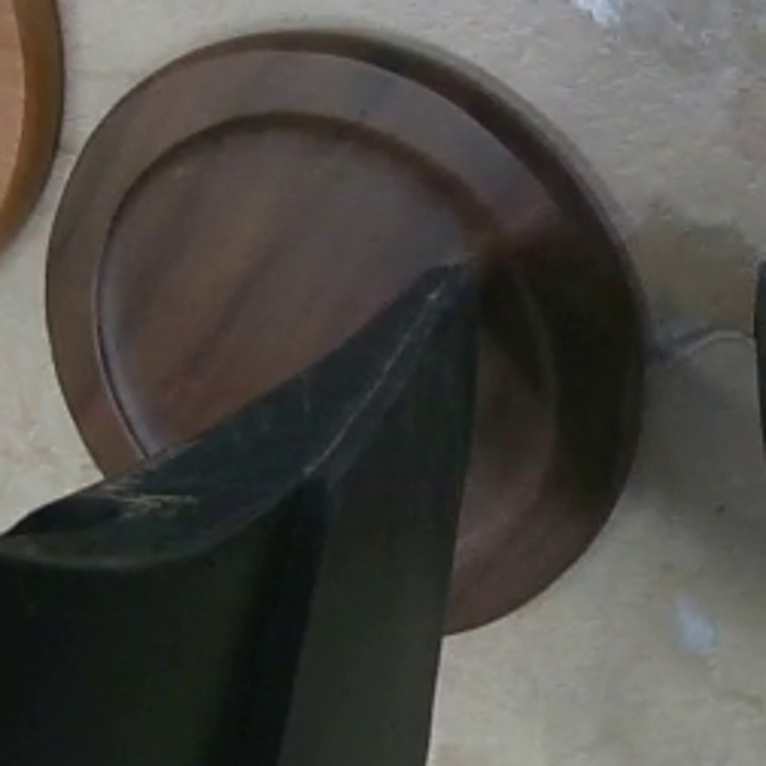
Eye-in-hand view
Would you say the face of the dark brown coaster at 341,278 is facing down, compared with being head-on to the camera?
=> yes
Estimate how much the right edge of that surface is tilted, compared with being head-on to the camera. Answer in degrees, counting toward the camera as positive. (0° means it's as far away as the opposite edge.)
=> 27
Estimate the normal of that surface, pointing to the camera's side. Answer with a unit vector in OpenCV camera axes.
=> x=-0.40, y=0.42, z=-0.82
